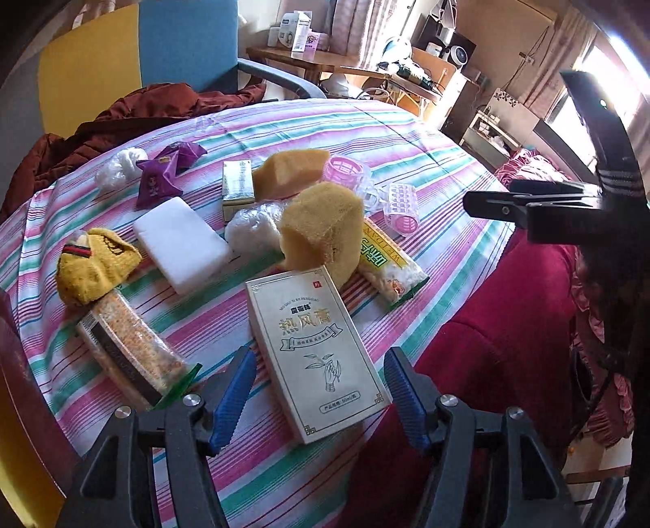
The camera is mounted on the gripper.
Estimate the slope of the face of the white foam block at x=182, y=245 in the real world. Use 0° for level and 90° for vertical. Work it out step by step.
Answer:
Normal (right, down, forward): [0.25, -0.57, -0.78]
Up: [0.23, -0.57, -0.79]
Result: 1°
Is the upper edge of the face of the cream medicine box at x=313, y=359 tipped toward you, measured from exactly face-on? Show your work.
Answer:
Normal (right, down, forward): [0.21, -0.57, -0.80]
Result: nope
